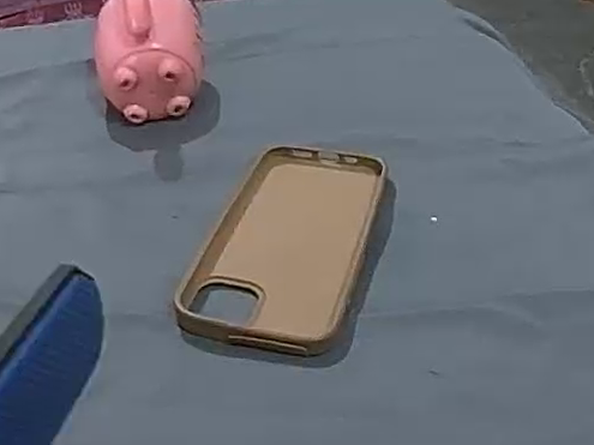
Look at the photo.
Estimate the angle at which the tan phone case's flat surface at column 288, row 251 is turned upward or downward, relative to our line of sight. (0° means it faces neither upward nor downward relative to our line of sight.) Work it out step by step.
Normal (right, down, forward): (-0.05, -0.79, -0.62)
Result: Up by 50 deg.
